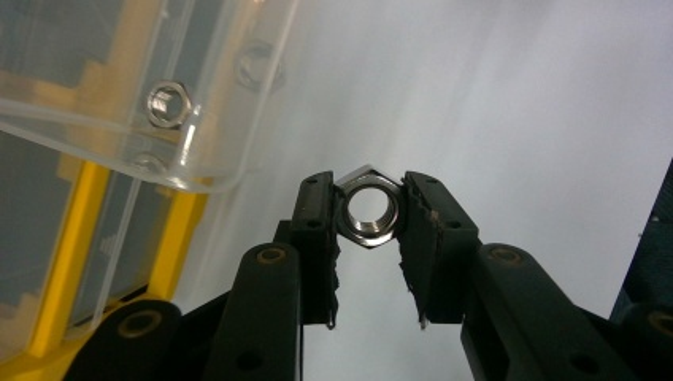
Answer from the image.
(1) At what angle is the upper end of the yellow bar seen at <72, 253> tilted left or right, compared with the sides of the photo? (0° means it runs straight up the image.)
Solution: right by 16°
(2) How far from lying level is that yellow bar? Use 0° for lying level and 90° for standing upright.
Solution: 0°
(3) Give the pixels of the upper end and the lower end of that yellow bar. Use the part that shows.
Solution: <97, 164> and <42, 356>
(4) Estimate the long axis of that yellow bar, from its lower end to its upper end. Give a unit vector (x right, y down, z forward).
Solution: [0.32, -0.95, -0.07]
